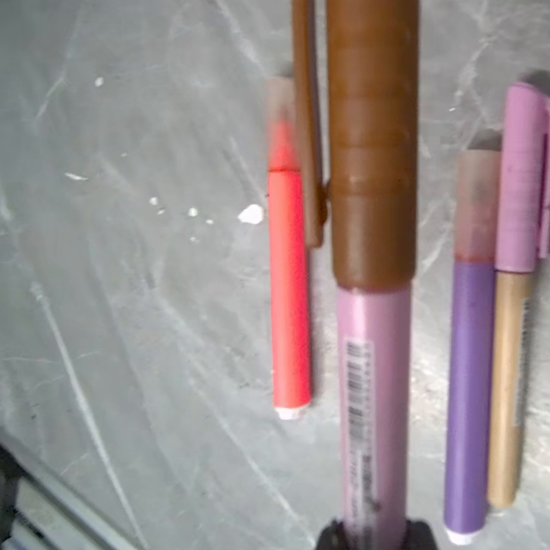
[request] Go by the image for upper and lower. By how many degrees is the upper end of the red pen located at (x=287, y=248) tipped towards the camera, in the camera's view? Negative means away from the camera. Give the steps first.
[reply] Ends: upper (x=280, y=76); lower (x=294, y=418)
Axis, lower to upper (right, down, forward): (-0.05, -0.99, -0.11)
Result: 4
